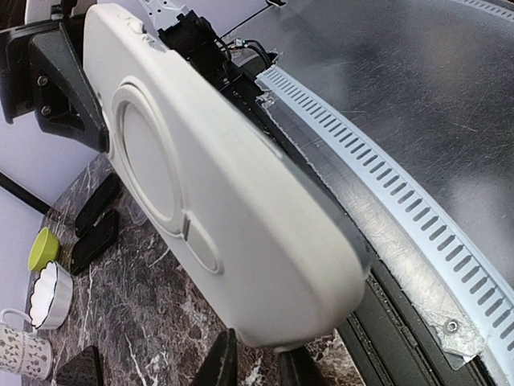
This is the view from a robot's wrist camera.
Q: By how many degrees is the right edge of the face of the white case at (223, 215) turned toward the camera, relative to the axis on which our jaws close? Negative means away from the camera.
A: 47
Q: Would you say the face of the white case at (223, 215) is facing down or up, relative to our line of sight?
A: Down.
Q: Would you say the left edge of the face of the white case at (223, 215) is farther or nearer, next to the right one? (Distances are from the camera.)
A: Farther.
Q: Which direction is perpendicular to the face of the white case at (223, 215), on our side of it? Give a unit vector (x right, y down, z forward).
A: [-0.72, 0.37, -0.58]
